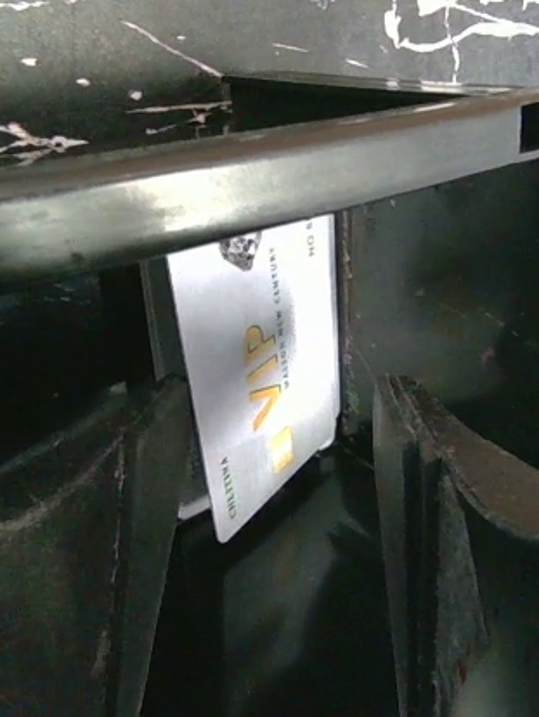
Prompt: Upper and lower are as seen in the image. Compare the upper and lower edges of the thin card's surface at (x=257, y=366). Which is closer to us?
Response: the upper edge

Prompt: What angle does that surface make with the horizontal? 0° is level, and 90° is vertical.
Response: 13 degrees

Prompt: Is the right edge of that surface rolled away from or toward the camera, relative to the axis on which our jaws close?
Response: away from the camera

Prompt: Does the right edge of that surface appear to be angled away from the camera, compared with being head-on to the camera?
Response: yes

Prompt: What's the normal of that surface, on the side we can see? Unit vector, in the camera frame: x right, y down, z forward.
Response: [0.75, 0.28, -0.60]

